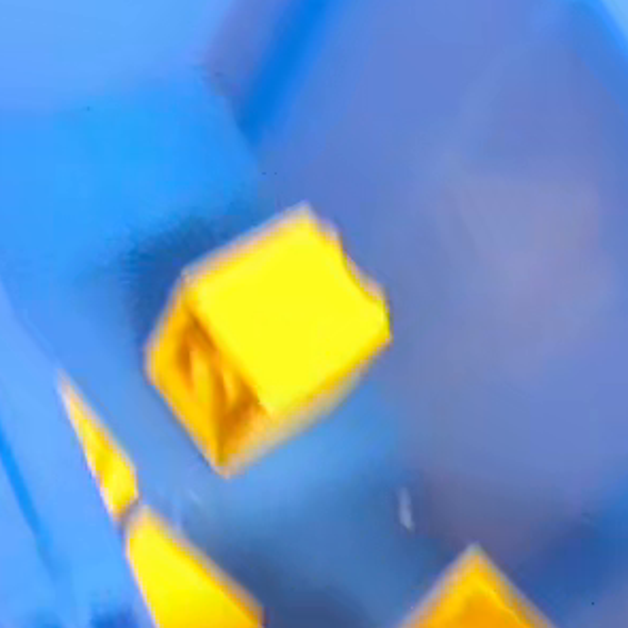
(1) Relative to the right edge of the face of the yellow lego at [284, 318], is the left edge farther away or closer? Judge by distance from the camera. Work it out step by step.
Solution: Normal (right, down, forward): x=0.39, y=-0.47, z=-0.79
Result: Closer
